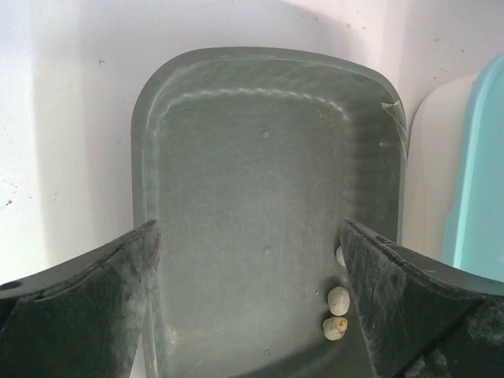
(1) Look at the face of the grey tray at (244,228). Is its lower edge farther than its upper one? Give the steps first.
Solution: Normal (right, down, forward): [0.44, 0.14, -0.89]
Result: Yes
